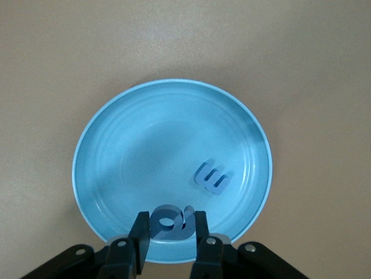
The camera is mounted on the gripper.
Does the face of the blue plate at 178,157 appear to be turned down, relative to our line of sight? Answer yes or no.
Yes
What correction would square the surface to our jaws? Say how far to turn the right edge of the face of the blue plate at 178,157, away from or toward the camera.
Turn it toward the camera by 4°
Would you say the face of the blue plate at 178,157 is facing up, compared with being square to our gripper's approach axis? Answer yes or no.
No
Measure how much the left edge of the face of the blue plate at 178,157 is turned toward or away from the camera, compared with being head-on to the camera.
Toward by 2°
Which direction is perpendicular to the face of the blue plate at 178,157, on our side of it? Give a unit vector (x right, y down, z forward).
[0.07, 0.25, -0.97]
